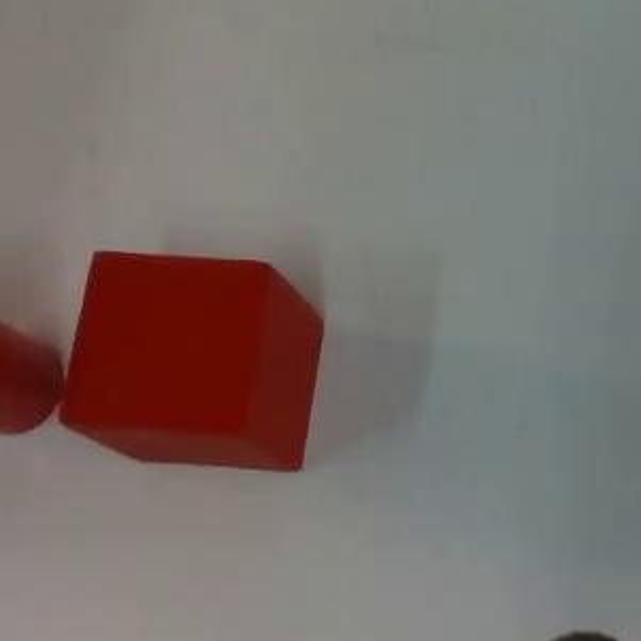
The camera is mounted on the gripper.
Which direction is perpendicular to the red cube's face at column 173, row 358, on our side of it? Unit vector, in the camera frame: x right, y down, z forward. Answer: (-0.27, -0.31, -0.91)
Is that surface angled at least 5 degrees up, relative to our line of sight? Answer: Yes
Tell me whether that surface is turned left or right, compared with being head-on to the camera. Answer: Left
